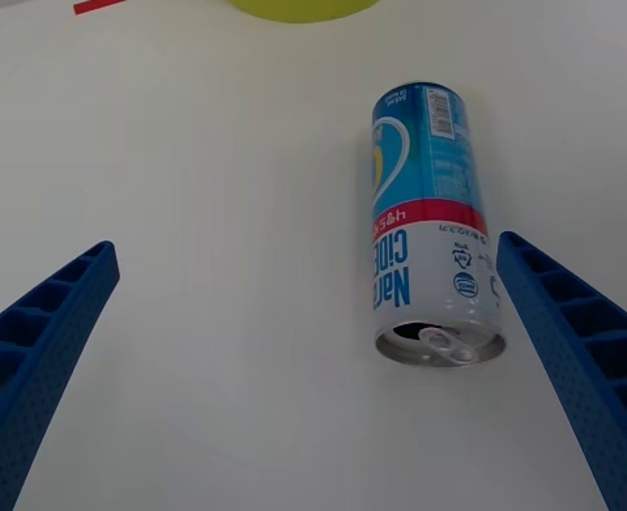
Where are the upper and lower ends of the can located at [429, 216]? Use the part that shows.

[415, 82] and [445, 366]

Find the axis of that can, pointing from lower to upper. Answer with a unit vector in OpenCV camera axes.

x=0.06, y=-0.89, z=0.46

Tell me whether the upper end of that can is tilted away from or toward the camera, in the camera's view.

away from the camera

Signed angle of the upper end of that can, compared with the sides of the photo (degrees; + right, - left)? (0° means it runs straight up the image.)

-6

